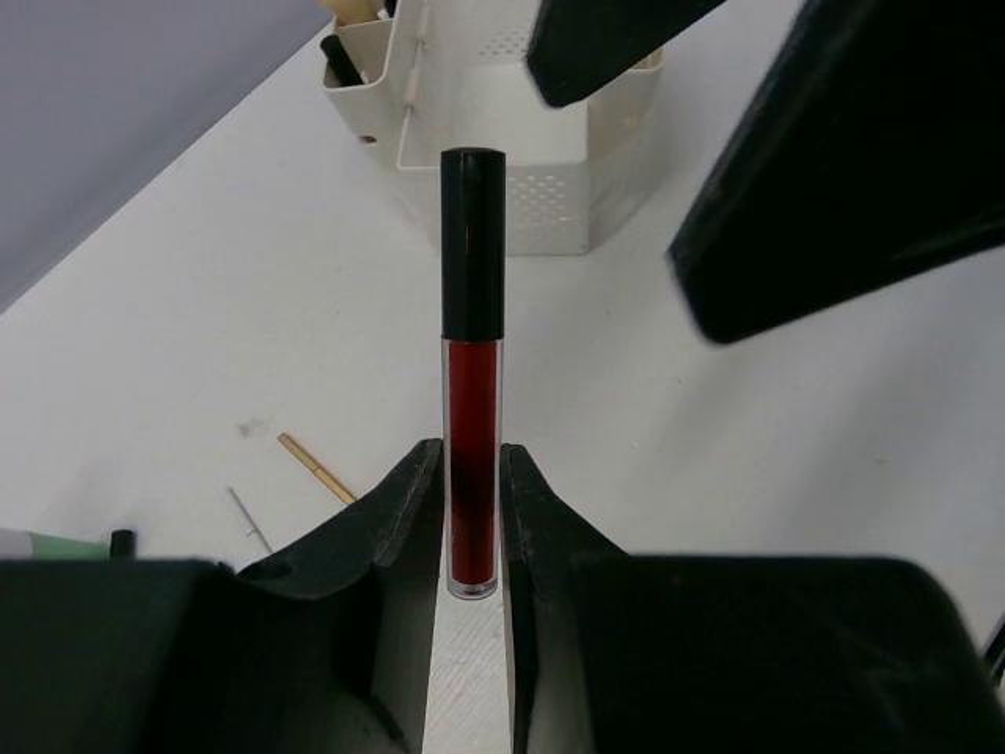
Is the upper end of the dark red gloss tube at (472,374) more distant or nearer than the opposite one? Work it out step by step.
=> Ends: upper (474,148); lower (471,597)
Axis, lower to upper (right, down, forward): [0.02, -0.96, -0.28]
Result: Nearer.
